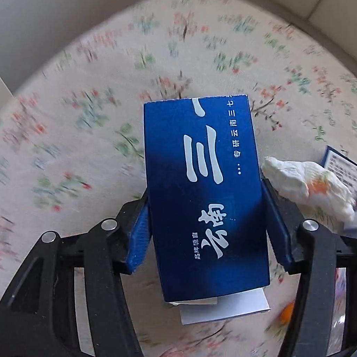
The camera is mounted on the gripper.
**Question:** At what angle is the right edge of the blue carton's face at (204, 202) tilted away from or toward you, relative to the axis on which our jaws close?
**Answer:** 6 degrees away from me.

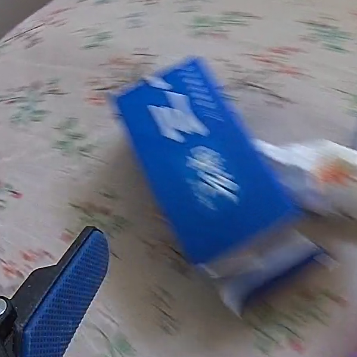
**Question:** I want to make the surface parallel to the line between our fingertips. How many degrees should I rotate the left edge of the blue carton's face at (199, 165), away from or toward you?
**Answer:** Turn it 5 degrees away from me.

